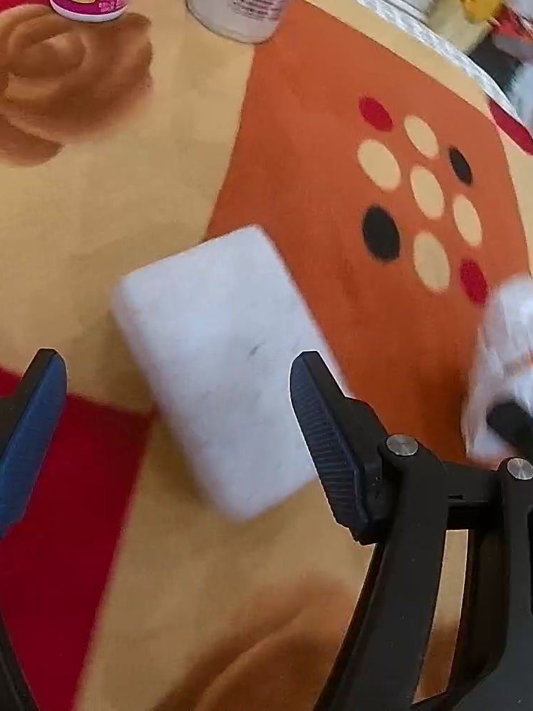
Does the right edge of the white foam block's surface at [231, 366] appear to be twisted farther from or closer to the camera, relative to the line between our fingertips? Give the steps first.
Normal (right, down, forward): x=0.42, y=-0.13, z=-0.90
Line between the fingertips: x=0.98, y=-0.02, z=0.21
Result: Farther from the camera.
